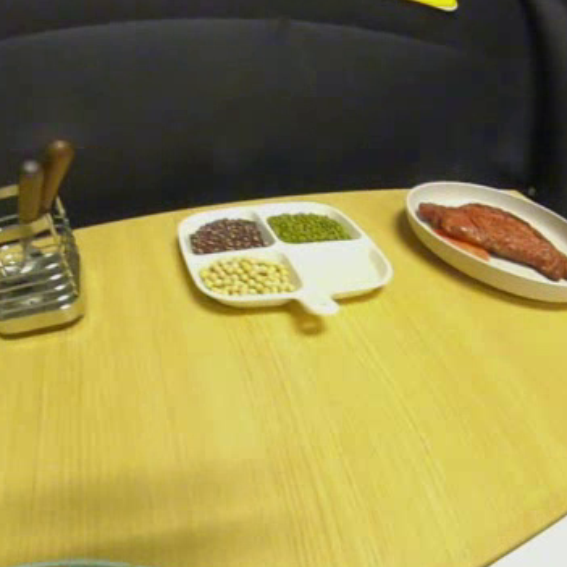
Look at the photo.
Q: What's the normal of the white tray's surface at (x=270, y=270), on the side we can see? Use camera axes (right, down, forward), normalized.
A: [-0.01, -0.82, -0.57]
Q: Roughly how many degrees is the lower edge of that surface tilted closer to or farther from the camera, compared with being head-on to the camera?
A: Closer to the camera by 57°.
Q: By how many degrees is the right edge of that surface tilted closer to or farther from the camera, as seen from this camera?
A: Closer to the camera by 4°.
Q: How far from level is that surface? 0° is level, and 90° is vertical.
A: 3°.
